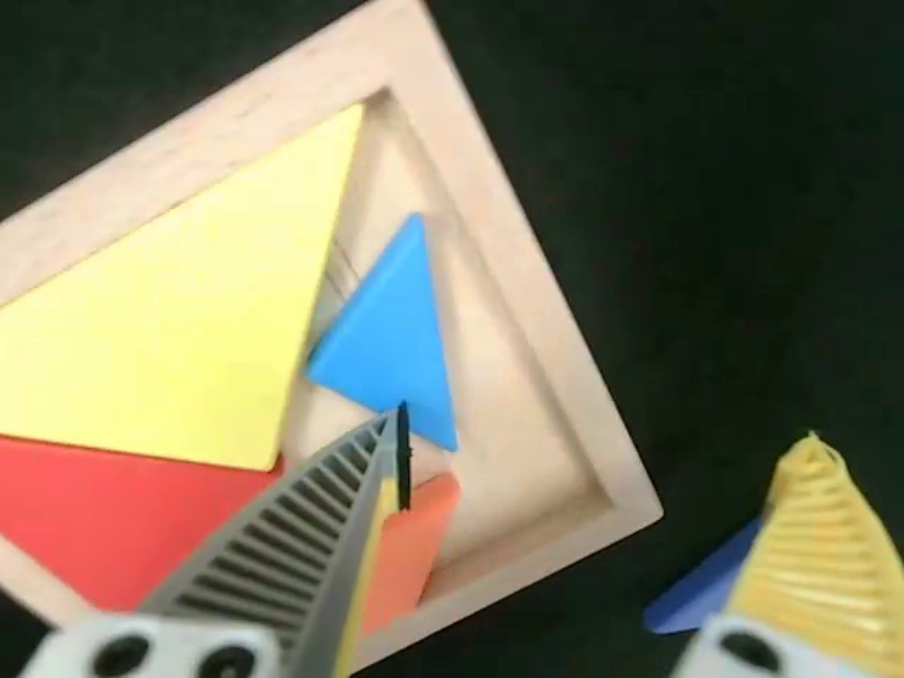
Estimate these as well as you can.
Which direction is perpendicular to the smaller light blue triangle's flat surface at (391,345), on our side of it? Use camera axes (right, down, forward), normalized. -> (0.20, 0.45, -0.87)
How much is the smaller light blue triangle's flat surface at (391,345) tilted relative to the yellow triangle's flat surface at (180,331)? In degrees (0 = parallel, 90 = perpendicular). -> 3 deg
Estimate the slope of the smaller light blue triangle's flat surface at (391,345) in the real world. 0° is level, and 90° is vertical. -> 3 deg
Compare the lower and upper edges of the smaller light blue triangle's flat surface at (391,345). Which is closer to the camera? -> the upper edge
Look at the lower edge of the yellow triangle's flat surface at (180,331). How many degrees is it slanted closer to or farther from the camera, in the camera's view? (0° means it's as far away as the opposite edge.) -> 25 deg farther from the camera
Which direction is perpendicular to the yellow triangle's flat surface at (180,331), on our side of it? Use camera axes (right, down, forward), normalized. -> (0.18, 0.42, -0.89)
